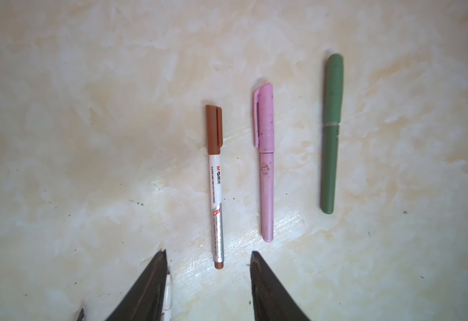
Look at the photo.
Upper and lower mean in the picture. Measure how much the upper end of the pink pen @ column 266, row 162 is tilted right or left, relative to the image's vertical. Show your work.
Ends: upper column 263, row 84; lower column 269, row 242
Result: Left by 2°
